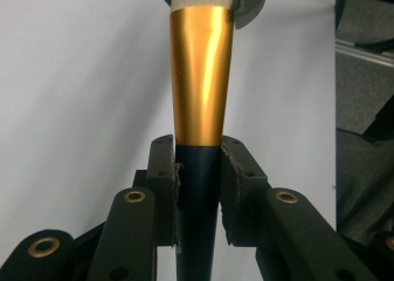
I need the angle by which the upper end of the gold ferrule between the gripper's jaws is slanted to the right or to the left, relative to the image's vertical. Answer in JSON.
{"direction": "right", "degrees": 1}
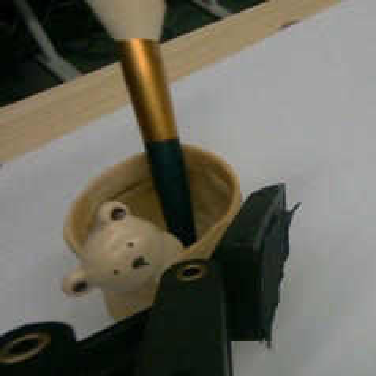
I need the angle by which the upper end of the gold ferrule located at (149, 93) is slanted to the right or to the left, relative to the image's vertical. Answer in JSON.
{"direction": "left", "degrees": 14}
